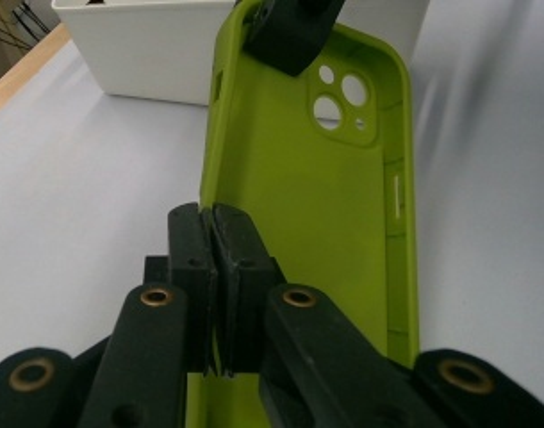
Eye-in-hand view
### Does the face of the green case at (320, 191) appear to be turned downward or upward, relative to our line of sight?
up

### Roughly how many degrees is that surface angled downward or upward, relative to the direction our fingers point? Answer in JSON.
{"direction": "up", "degrees": 25}

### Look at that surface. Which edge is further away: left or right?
the right edge

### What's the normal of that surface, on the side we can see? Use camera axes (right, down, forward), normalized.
(0.50, -0.13, -0.86)

